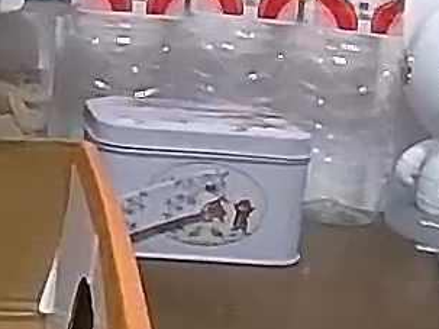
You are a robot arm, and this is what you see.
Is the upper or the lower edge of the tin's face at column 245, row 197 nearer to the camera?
The upper edge.
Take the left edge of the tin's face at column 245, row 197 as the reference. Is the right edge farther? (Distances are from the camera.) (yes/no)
Yes.
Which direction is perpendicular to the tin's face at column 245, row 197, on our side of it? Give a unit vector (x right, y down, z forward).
[0.27, 0.20, -0.94]
